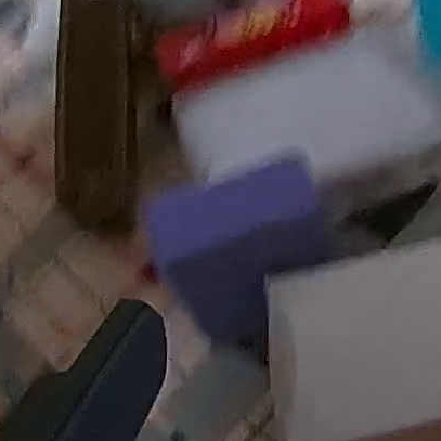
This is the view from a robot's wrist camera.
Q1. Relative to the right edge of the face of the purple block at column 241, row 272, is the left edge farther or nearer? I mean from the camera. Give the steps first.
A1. Normal (right, down, forward): x=0.20, y=0.69, z=-0.69
Result: Nearer.

